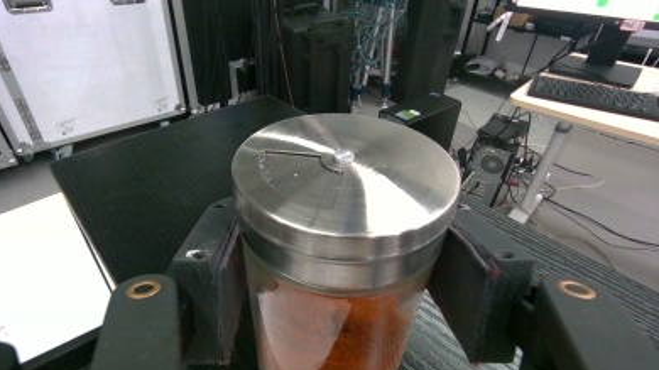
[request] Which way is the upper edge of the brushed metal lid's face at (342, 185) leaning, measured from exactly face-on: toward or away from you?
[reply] away from me
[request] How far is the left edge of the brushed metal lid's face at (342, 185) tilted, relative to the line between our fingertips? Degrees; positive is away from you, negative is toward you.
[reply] 0
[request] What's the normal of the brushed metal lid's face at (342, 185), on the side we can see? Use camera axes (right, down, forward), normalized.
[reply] x=0.06, y=-0.80, z=-0.60
